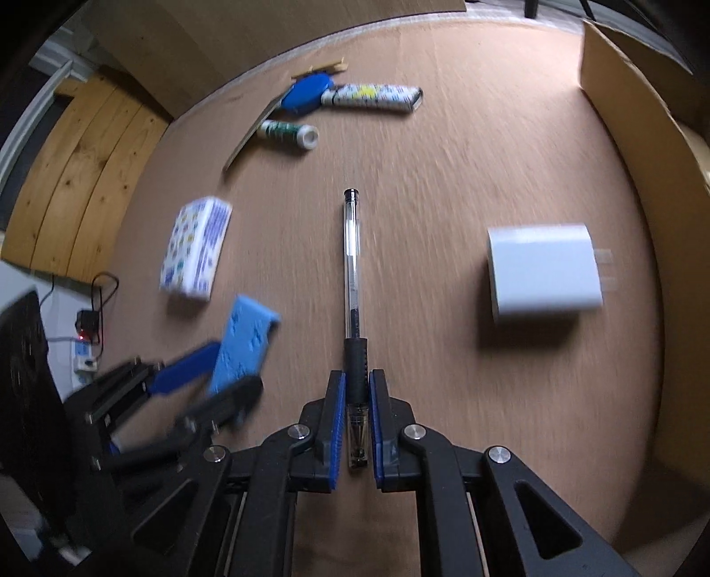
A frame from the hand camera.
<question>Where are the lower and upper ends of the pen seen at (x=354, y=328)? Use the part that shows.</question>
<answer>(x=359, y=467) and (x=350, y=188)</answer>
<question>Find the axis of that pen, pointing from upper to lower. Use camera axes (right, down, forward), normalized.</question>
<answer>[0.03, 0.95, -0.32]</answer>
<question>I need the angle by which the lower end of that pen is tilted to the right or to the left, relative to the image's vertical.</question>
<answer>right by 2 degrees</answer>
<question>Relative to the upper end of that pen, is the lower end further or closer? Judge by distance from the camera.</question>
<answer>closer</answer>
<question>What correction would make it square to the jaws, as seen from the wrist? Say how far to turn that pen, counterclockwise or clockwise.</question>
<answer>turn it CW by 2 degrees</answer>
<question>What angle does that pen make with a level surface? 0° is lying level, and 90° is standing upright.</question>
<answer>3 degrees</answer>
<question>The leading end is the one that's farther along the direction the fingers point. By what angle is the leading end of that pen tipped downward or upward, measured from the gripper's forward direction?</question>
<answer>up by 60 degrees</answer>
